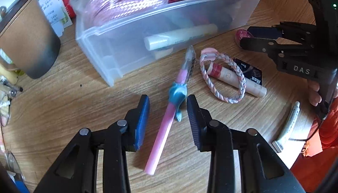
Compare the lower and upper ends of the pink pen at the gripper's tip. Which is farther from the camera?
The upper end.

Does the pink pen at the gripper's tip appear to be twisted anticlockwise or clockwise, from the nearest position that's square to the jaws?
Clockwise.

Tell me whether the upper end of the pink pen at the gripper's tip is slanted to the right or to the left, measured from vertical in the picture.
To the right.

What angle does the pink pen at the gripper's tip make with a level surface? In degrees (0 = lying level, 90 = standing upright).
1 deg.

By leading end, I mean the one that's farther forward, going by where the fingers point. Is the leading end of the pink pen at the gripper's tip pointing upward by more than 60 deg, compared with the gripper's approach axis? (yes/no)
No.

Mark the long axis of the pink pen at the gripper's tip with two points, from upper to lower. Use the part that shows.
(x=193, y=46) and (x=147, y=174)

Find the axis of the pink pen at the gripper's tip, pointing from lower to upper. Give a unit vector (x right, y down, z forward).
[0.33, -0.89, 0.30]

